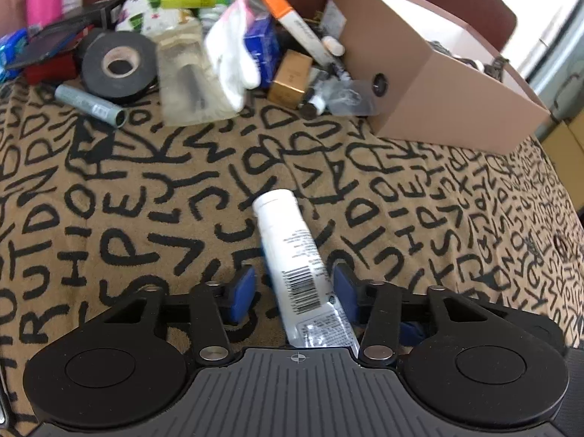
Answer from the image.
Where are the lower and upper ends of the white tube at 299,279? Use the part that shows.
334,365 and 266,192

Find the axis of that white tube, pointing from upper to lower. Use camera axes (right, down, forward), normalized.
(0.34, 0.83, -0.44)

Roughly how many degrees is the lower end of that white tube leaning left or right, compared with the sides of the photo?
21 degrees right

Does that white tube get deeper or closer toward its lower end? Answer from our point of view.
Closer

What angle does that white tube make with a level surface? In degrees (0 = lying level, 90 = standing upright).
3 degrees

